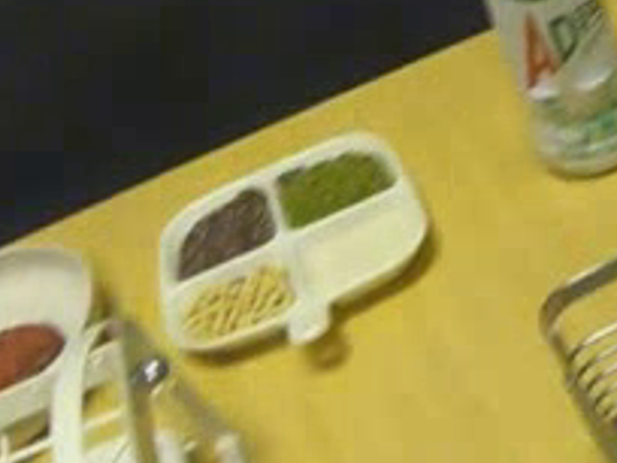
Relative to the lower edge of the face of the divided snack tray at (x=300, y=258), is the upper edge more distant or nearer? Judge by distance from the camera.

More distant.

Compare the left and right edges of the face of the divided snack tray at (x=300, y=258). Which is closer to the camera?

The right edge.

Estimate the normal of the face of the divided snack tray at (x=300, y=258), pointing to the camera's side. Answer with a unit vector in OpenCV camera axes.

x=-0.42, y=-0.70, z=-0.57

